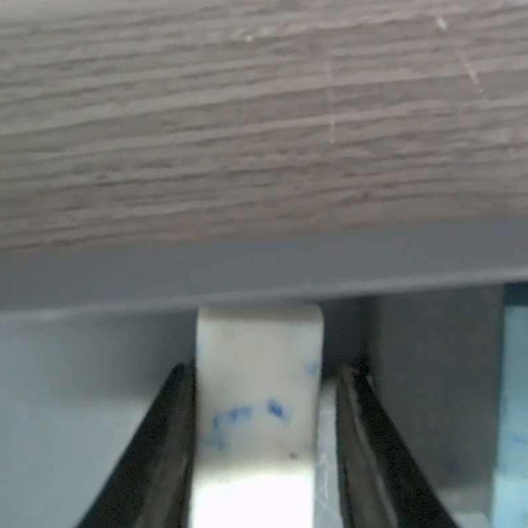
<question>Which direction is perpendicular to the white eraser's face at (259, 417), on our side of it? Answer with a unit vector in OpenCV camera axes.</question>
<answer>[0.00, 0.20, -0.98]</answer>
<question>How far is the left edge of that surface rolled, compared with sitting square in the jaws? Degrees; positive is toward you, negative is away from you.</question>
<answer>3</answer>
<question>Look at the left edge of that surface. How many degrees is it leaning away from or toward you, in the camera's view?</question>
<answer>0 degrees</answer>
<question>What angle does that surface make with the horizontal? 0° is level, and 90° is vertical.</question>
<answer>10 degrees</answer>
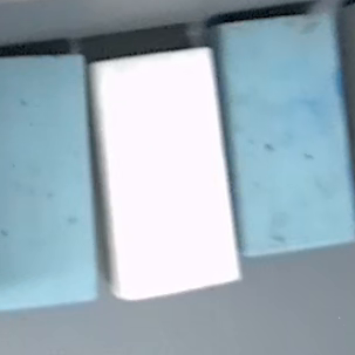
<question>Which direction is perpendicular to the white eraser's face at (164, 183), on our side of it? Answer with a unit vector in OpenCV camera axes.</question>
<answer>[0.40, 0.11, -0.91]</answer>
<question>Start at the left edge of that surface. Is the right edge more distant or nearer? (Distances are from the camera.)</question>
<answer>more distant</answer>
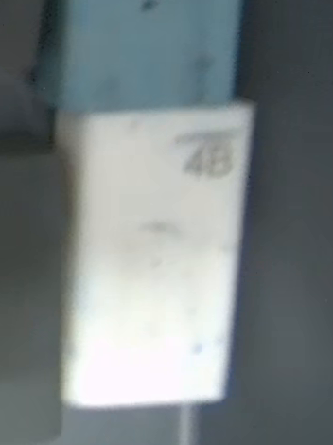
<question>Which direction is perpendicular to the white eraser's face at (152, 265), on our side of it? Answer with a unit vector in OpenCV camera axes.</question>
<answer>[0.49, 0.41, -0.77]</answer>
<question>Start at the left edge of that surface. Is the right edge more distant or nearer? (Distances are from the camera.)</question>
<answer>more distant</answer>
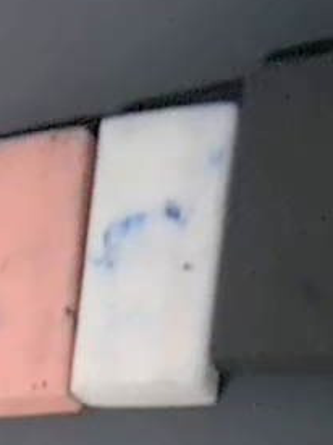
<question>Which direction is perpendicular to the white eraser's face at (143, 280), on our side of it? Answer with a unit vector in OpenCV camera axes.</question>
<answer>[-0.34, -0.38, -0.86]</answer>
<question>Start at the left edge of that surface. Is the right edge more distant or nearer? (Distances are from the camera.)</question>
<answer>nearer</answer>
